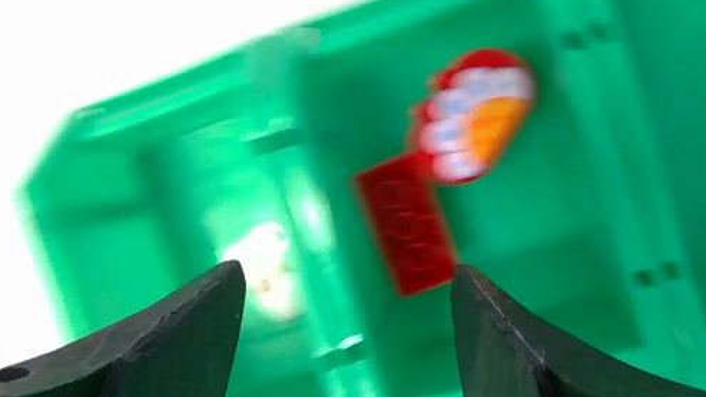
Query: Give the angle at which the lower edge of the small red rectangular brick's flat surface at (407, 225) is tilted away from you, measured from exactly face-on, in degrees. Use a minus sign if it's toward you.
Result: 5
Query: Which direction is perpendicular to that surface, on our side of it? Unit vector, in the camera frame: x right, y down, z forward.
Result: [-0.20, 0.05, -0.98]
